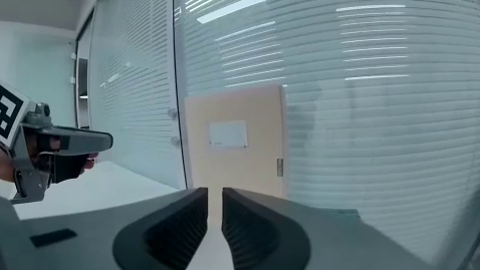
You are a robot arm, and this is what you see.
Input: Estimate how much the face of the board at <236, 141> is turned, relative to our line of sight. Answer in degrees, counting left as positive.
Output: 24
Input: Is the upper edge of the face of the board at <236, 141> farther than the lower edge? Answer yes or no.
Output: No
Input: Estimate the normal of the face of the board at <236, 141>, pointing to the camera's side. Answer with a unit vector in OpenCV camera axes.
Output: (-0.38, 0.19, -0.90)
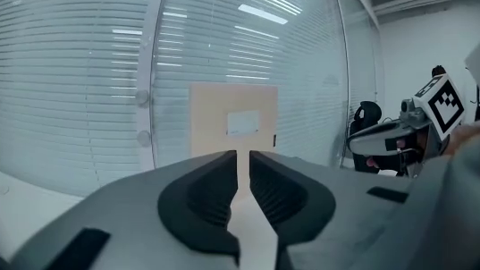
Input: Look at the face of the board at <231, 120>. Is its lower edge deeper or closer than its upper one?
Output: Deeper
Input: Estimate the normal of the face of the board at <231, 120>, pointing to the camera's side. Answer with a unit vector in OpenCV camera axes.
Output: (0.45, 0.28, -0.85)
